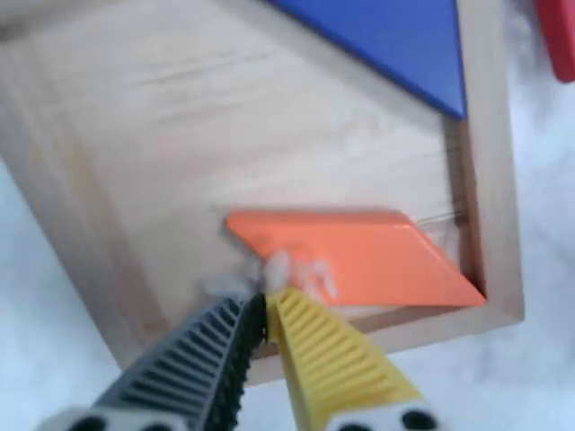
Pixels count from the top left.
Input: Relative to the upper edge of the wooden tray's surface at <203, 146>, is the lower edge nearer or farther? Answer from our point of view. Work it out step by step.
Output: Normal (right, down, forward): x=0.00, y=0.35, z=-0.94
Result: farther
